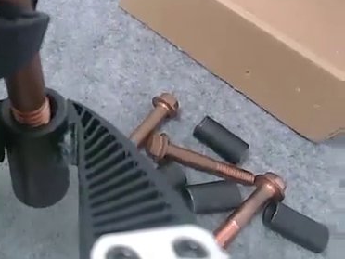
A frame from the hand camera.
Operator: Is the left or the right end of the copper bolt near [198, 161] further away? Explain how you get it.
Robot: Ends: right [254, 181]; left [147, 142]
Axis, left to right (right, down, forward): x=0.90, y=0.30, z=0.32
Result: The right end
